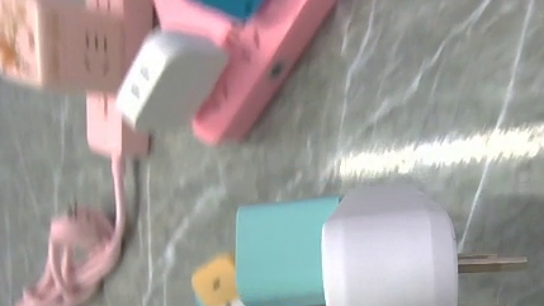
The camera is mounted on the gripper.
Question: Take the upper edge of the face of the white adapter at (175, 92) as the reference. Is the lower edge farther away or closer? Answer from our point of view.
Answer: Farther away

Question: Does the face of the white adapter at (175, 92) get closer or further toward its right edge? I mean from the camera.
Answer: Further

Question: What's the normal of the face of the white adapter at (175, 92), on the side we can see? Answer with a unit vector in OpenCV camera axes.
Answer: x=0.65, y=0.69, z=-0.33

